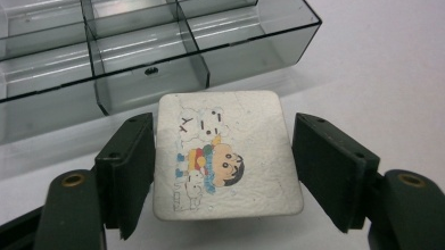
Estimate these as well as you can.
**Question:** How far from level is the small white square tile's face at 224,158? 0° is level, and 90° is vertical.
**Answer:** 2 degrees.

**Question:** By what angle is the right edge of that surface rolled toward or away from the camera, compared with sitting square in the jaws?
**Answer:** 0 degrees.

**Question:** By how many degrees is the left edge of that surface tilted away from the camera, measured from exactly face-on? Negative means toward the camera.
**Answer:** -5

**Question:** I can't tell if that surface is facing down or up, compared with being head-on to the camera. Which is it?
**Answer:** Up.

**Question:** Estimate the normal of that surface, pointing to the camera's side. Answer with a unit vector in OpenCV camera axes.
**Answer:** [0.07, -0.43, -0.90]

